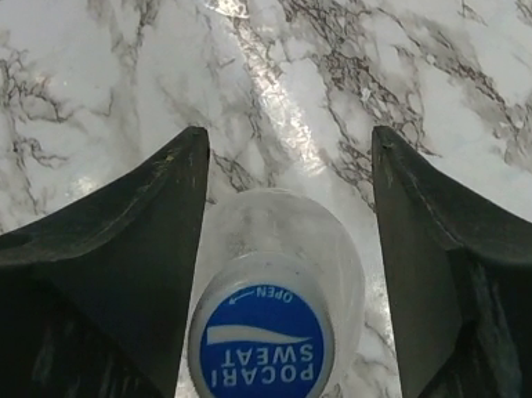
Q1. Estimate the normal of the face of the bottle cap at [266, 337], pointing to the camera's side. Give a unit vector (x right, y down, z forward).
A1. (-0.03, 0.05, -1.00)

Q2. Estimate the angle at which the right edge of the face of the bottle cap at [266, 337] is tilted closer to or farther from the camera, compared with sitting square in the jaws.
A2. 3 deg farther

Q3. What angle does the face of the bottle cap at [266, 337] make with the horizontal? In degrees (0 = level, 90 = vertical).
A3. 5 deg

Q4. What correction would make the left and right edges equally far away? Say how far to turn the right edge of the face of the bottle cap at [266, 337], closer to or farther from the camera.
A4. turn it 2 deg farther from the camera

